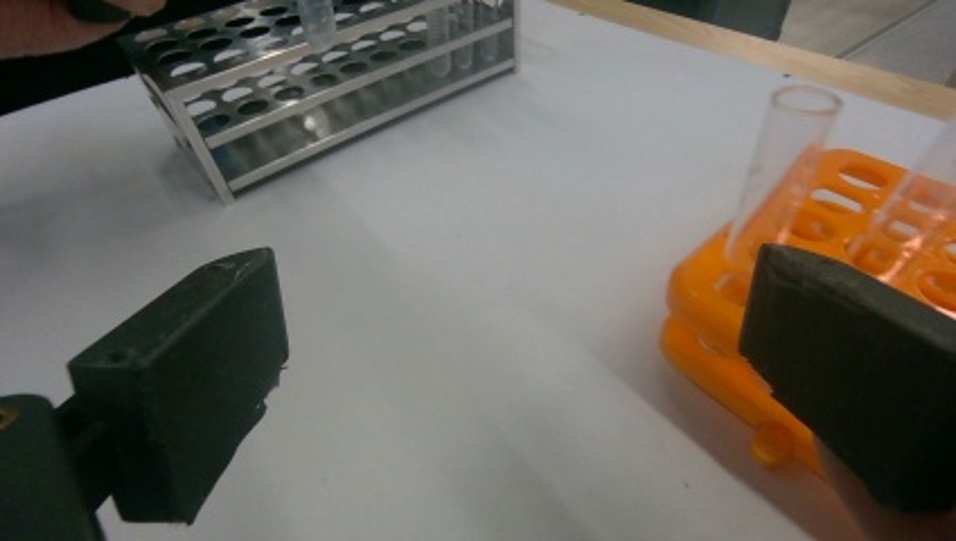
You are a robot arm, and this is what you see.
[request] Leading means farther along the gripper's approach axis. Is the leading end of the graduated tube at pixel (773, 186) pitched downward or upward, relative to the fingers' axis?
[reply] Downward
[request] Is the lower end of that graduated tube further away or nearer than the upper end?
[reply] Further away
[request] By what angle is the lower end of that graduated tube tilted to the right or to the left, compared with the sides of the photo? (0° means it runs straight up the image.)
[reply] 24° to the left
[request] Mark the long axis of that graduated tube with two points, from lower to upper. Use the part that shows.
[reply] (734, 273) and (818, 88)
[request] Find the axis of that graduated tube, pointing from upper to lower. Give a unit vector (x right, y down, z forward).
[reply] (0.09, 0.66, 0.74)
